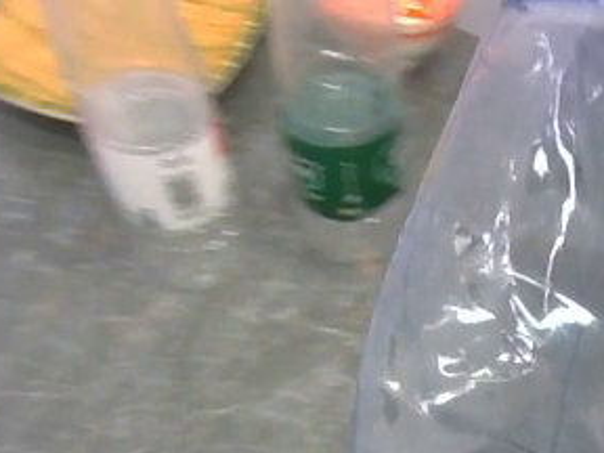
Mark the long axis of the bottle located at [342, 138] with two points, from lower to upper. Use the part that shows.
[360, 260] and [322, 0]

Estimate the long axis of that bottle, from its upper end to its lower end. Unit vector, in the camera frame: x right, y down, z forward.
[0.12, 0.76, 0.64]

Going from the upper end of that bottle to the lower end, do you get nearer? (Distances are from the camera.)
No.

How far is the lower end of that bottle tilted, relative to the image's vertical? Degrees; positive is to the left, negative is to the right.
-8

